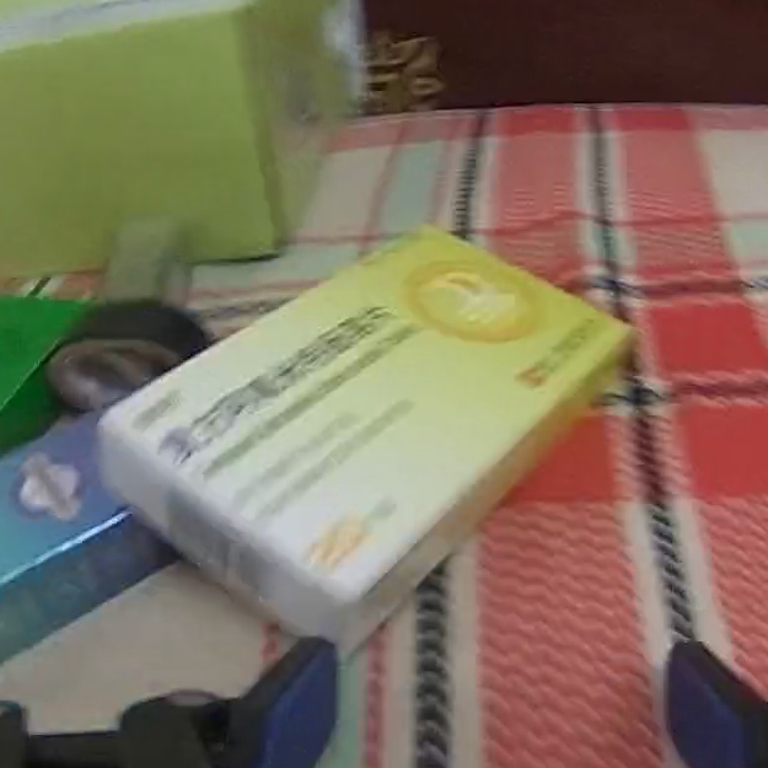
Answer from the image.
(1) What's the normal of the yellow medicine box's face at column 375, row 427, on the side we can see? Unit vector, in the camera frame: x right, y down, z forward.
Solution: x=0.12, y=-0.74, z=-0.67
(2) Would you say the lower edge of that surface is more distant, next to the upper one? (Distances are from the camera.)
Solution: no
